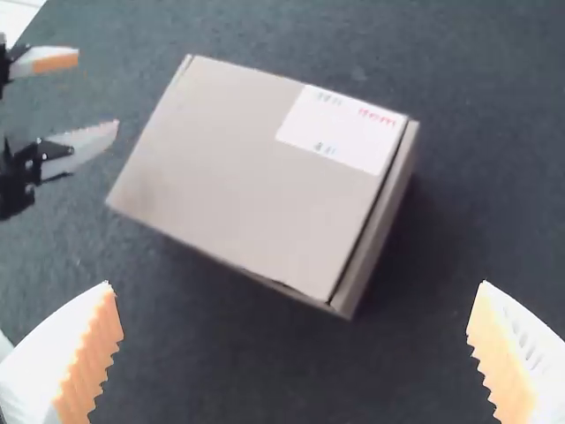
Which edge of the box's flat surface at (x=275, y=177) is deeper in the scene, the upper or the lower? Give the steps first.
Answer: Normal (right, down, forward): x=-0.26, y=-0.30, z=-0.92
Result: upper
